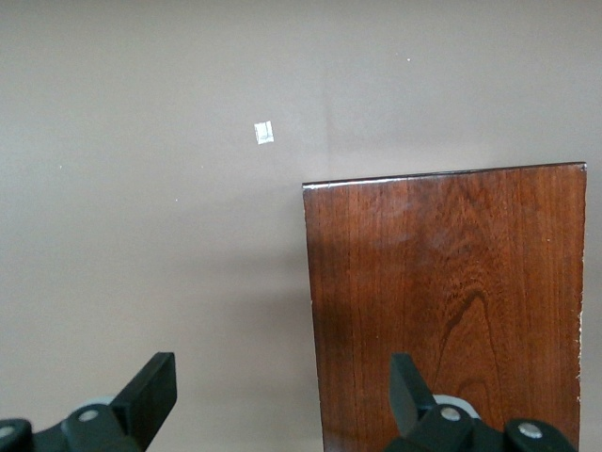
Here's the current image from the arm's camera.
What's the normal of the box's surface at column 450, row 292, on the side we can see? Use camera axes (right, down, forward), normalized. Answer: [-0.03, 0.14, -0.99]
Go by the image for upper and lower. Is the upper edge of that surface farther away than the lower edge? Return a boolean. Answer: False
